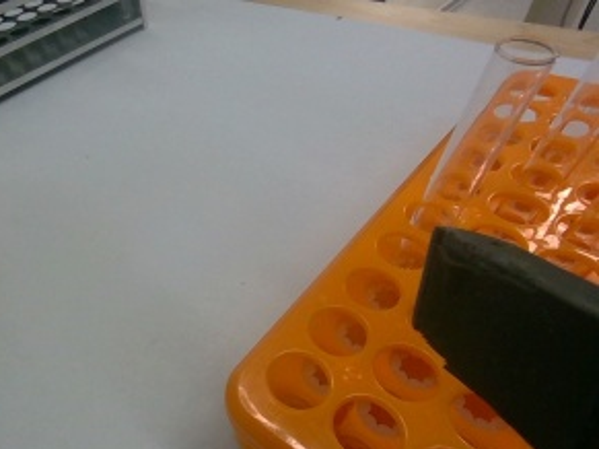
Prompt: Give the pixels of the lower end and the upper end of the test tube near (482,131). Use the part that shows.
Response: (442,211) and (531,38)

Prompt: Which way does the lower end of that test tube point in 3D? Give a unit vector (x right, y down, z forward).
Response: x=-0.03, y=0.56, z=0.83

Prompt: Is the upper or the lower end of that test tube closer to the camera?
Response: the upper end

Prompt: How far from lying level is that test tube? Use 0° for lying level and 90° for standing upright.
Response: 78°

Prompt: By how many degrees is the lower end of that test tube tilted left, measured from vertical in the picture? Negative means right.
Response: 27

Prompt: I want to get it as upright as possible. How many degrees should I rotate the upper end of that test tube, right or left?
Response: turn it left by 2°

